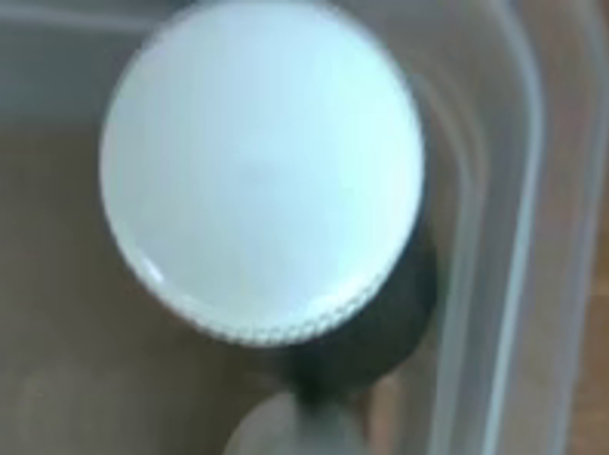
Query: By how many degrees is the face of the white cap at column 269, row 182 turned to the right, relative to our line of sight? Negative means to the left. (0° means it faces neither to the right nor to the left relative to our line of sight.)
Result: 2
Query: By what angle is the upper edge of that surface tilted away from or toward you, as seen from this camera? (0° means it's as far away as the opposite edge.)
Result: 0°.
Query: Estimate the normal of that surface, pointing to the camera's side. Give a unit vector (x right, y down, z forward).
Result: [0.07, 0.04, -1.00]
